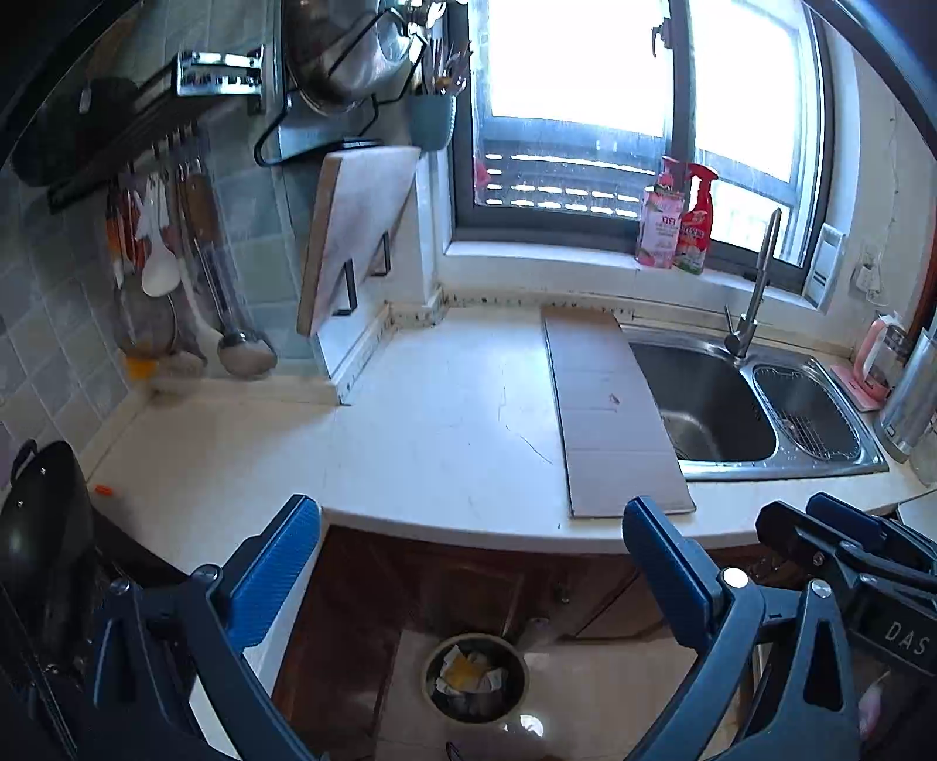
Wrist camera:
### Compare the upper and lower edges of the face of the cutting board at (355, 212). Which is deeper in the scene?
lower

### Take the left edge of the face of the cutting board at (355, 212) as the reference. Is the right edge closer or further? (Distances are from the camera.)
further

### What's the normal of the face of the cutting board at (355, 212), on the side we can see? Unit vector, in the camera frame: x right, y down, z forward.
[0.93, 0.35, 0.09]

